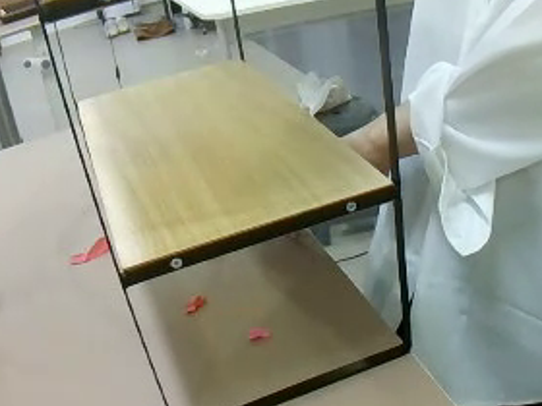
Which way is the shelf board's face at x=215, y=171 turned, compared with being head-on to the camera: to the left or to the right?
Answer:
to the left
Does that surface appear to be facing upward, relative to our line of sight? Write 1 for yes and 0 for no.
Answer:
1
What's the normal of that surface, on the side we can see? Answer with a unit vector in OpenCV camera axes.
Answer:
(-0.16, -0.87, -0.47)
